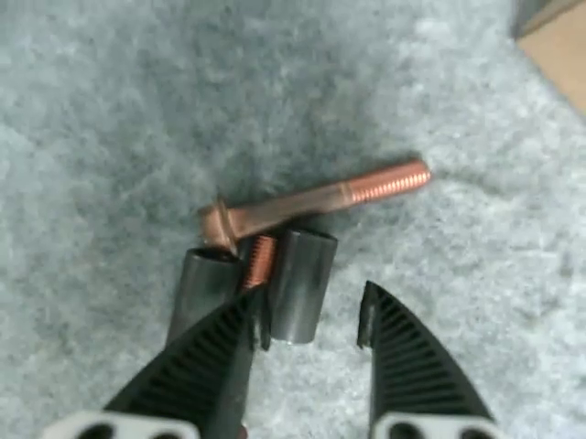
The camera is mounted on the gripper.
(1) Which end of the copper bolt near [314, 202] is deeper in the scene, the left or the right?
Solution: the right end
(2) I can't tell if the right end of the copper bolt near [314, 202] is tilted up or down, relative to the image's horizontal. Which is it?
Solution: up
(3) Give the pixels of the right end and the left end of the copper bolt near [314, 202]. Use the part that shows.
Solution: [430, 171] and [202, 232]
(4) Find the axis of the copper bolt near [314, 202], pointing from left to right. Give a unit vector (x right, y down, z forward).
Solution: (0.96, -0.26, 0.09)
